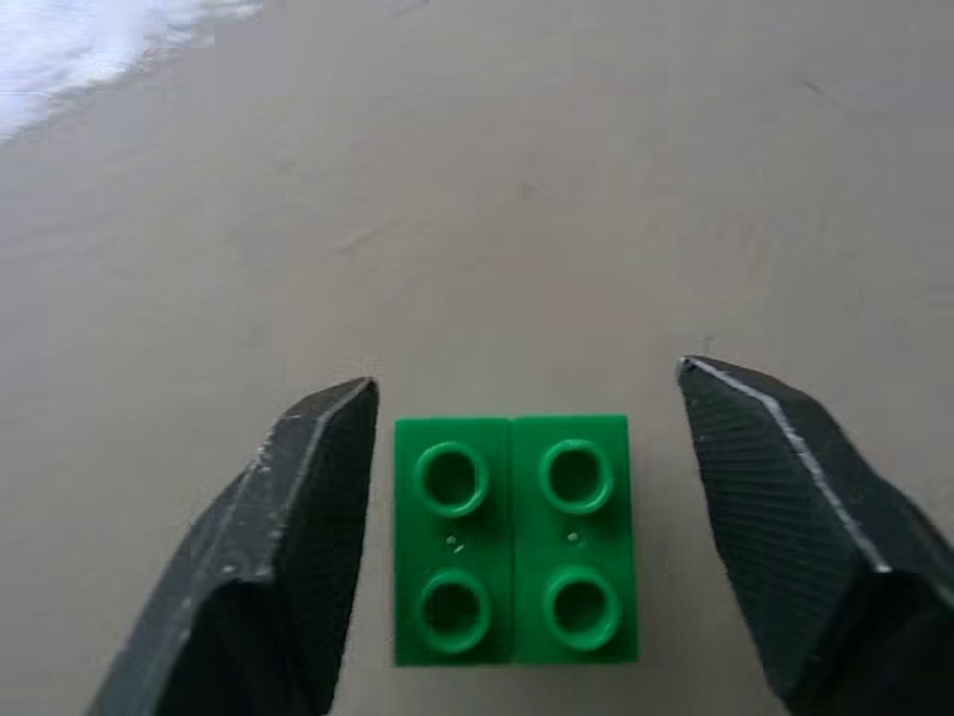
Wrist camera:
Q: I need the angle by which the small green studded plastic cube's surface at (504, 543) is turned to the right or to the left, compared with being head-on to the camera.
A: 2° right.
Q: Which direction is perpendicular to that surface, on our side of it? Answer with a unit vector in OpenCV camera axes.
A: [0.00, -0.16, -0.99]
